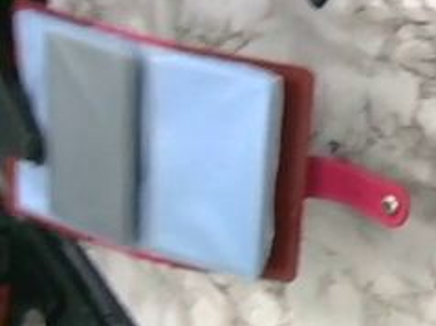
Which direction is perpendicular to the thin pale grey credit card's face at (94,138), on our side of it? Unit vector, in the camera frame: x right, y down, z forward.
[-0.75, 0.15, -0.65]
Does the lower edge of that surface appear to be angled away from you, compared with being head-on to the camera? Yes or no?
Yes.
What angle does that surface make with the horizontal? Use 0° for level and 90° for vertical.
22°.
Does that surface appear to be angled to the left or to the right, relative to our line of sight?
To the left.
